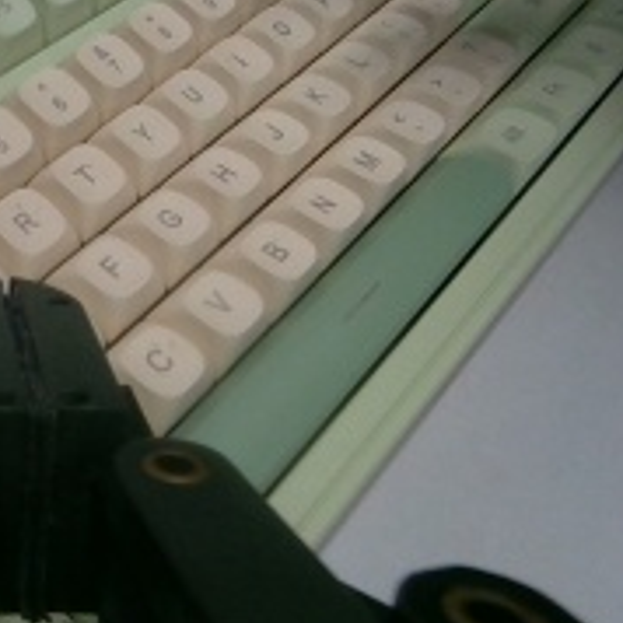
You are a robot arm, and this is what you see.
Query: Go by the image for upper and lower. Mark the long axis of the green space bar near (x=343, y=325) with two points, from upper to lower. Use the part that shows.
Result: (x=492, y=157) and (x=213, y=471)
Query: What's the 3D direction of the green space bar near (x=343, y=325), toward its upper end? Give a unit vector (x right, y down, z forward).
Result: [0.48, -0.57, 0.67]
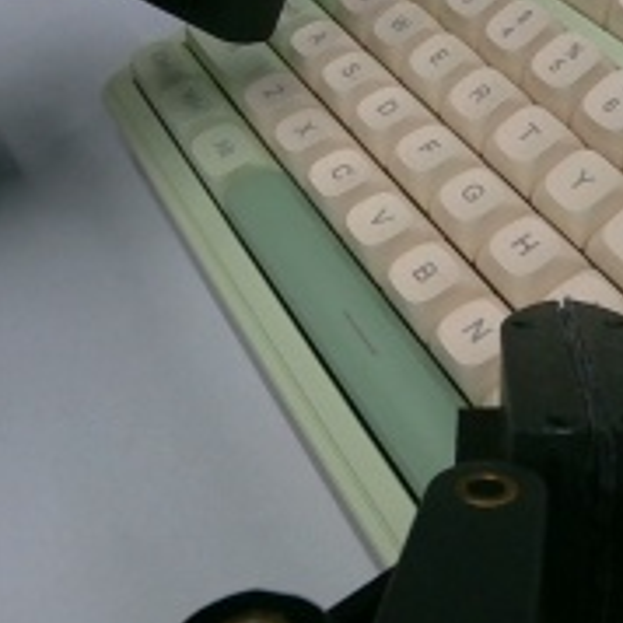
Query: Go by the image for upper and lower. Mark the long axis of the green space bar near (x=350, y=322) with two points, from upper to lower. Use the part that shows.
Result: (x=238, y=173) and (x=457, y=464)
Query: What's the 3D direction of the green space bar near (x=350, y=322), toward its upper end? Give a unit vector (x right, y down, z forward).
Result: [-0.44, -0.63, 0.64]
